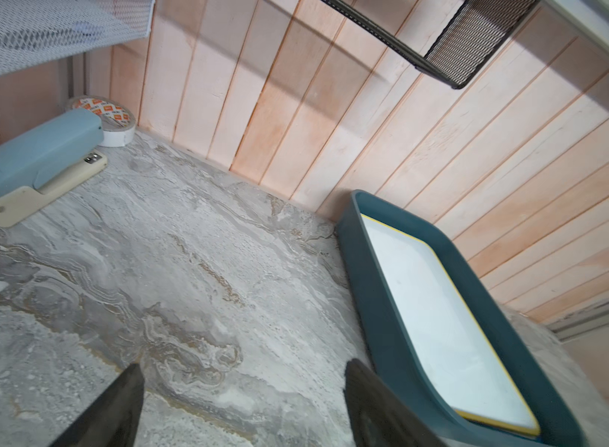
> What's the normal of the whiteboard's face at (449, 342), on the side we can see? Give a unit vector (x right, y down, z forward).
[0.53, -0.65, -0.55]
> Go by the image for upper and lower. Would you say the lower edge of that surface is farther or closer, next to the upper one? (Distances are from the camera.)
closer
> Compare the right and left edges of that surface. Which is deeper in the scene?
the right edge
